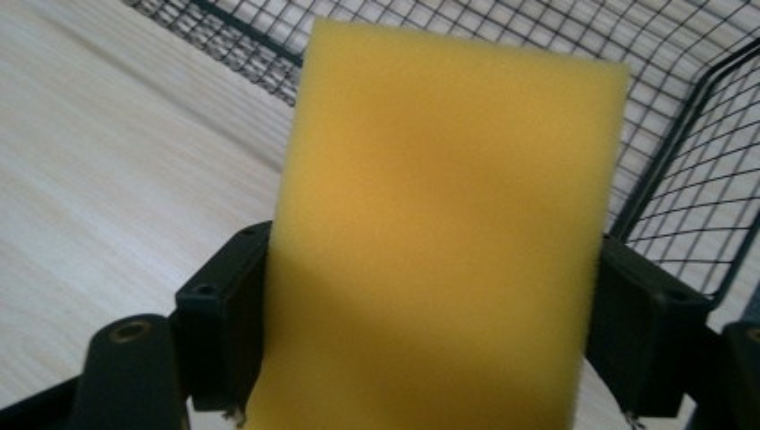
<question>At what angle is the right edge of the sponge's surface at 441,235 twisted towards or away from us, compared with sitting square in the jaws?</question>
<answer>5 deg towards</answer>
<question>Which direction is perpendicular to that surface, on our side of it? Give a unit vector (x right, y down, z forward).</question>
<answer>x=-0.07, y=0.03, z=-1.00</answer>
